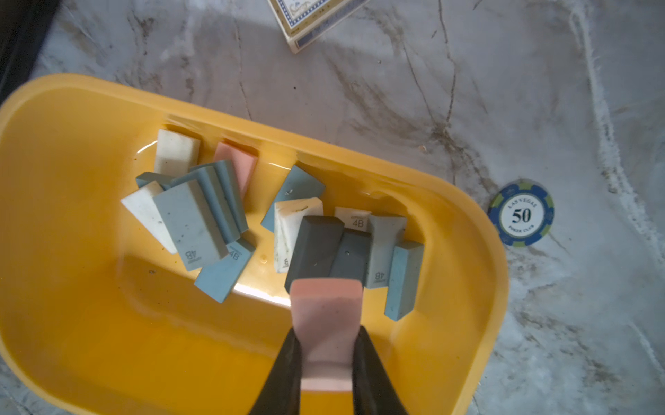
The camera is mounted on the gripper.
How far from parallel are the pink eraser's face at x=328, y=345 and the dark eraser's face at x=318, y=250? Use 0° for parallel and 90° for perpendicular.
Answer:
19 degrees
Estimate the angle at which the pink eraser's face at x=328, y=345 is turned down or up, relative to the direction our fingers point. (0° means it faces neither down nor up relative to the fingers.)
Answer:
up by 7 degrees
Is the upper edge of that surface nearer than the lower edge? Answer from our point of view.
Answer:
yep
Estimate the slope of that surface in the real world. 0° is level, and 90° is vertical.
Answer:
11 degrees
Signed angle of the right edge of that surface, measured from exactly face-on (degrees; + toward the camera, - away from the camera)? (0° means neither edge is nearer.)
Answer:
0
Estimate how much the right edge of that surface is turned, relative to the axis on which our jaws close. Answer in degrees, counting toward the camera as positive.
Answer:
0
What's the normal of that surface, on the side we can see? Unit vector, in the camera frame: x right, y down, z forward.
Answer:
(0.02, 0.34, -0.94)
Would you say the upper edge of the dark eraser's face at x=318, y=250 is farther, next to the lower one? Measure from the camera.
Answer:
nope
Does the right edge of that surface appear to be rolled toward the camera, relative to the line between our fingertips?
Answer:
nope
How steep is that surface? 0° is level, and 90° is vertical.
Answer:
24 degrees
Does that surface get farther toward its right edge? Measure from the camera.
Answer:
yep
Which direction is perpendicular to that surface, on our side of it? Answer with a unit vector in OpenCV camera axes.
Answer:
(0.33, 0.28, -0.90)
